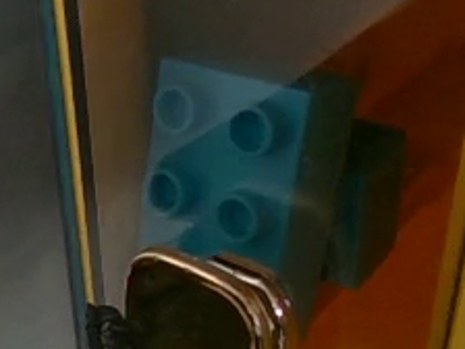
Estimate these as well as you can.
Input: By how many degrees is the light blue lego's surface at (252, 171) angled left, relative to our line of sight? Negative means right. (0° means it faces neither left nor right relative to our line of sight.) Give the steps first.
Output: Normal (right, down, forward): (-0.55, 0.37, -0.75)
Result: 35
